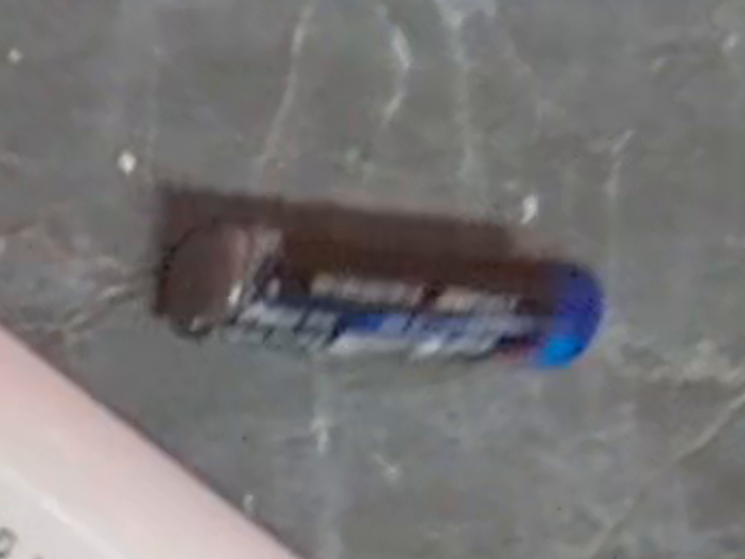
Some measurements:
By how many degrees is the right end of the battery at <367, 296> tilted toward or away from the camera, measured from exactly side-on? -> 43 deg away from the camera
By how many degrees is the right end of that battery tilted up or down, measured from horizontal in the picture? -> 8 deg down
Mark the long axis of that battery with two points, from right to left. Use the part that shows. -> <598, 329> and <164, 267>
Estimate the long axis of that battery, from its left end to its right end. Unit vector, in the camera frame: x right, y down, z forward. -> (0.73, 0.15, 0.67)
